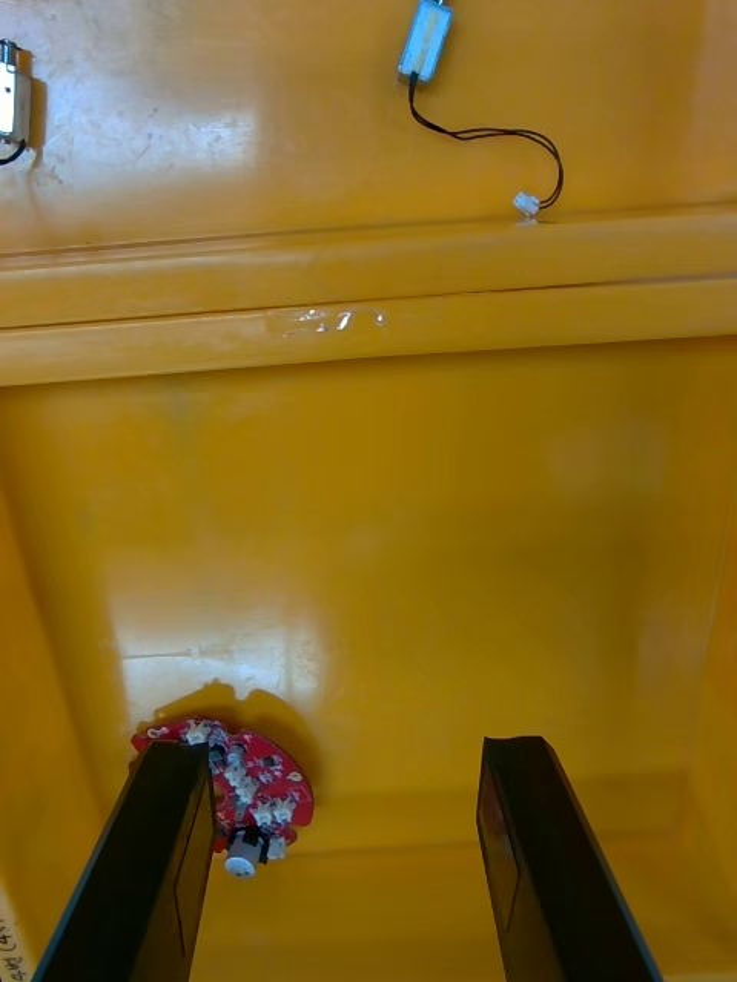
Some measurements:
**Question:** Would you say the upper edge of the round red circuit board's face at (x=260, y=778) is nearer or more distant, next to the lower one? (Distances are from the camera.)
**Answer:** nearer

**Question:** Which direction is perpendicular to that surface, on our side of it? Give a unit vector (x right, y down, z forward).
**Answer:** (-0.05, 0.36, -0.93)

